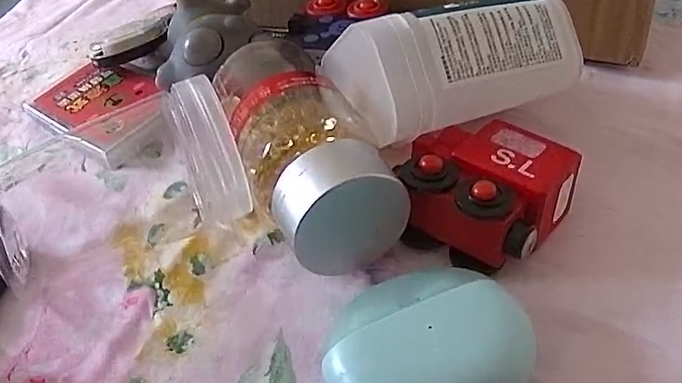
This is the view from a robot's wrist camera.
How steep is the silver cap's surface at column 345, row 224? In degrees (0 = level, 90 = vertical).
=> 88°
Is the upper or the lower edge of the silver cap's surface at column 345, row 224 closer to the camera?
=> upper
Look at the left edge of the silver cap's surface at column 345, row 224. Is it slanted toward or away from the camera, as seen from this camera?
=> toward
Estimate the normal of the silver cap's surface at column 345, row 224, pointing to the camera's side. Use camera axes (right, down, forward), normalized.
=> (0.37, 0.57, -0.73)
